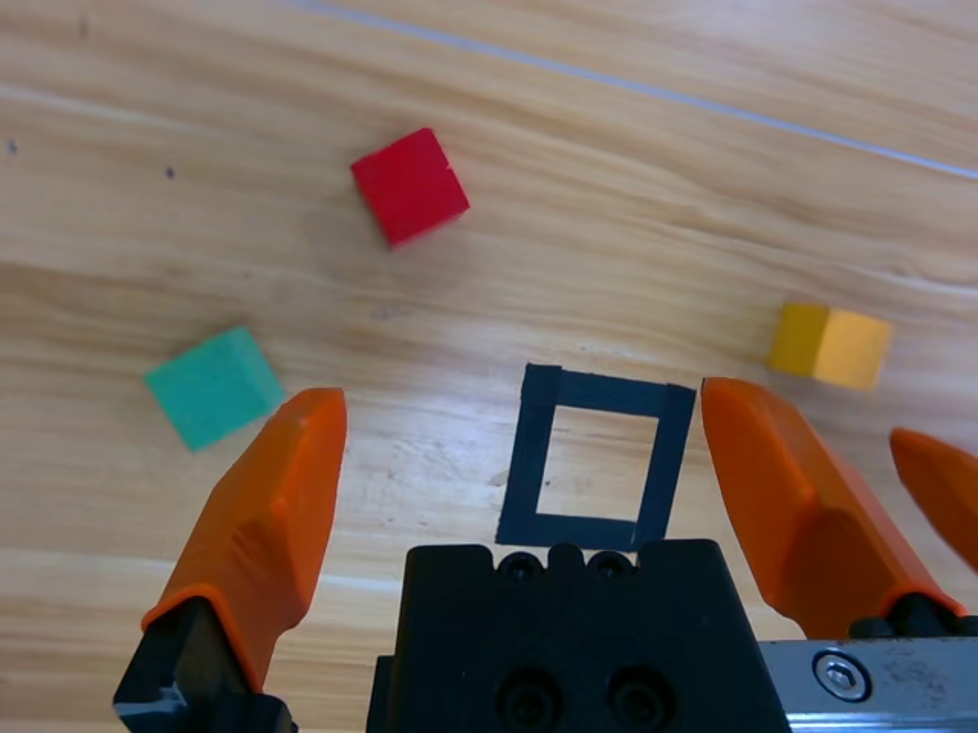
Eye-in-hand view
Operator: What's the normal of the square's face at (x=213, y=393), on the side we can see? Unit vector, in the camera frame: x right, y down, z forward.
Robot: (0.17, 0.10, -0.98)
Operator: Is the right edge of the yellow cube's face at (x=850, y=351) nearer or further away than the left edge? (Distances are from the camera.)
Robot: Further away.
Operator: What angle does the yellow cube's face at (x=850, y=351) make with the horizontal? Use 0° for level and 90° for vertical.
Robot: 1°.
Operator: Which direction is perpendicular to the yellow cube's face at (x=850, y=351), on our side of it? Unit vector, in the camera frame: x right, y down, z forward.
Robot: (0.16, 0.15, -0.98)
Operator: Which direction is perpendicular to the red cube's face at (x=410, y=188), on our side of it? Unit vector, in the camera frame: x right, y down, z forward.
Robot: (0.13, 0.15, -0.98)
